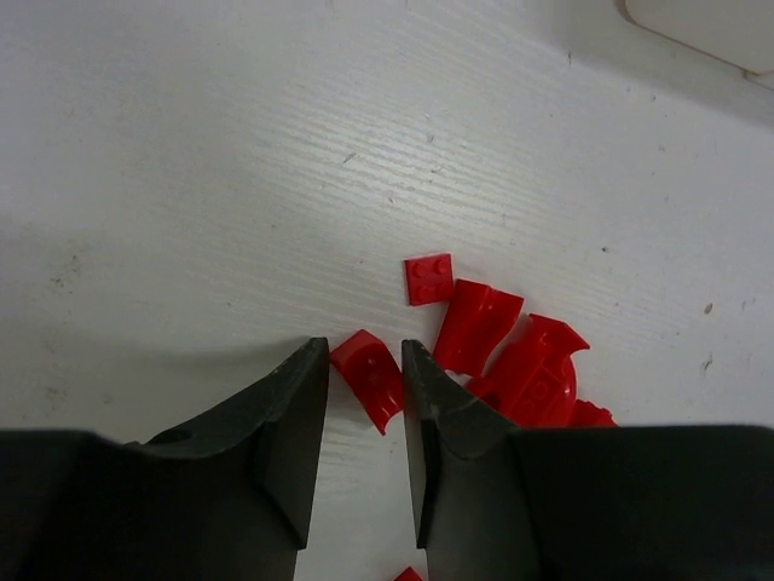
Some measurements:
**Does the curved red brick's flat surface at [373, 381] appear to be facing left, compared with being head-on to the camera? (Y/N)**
N

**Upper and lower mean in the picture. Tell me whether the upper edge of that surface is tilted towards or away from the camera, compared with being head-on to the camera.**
towards the camera

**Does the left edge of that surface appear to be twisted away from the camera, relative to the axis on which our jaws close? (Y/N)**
N

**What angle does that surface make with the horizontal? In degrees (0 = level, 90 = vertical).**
4°

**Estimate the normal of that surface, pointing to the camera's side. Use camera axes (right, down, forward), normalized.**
x=0.29, y=0.10, z=-0.95

